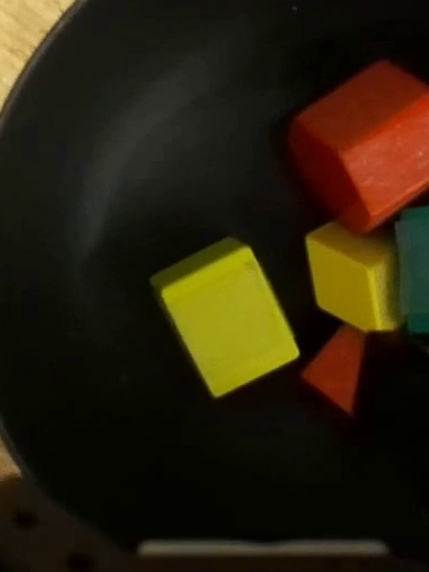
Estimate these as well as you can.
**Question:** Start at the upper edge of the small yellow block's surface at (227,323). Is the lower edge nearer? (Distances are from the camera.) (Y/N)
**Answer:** N

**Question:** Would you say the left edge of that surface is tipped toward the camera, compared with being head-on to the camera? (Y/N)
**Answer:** Y

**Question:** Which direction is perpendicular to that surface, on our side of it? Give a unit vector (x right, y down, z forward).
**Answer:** (0.24, 0.19, -0.95)

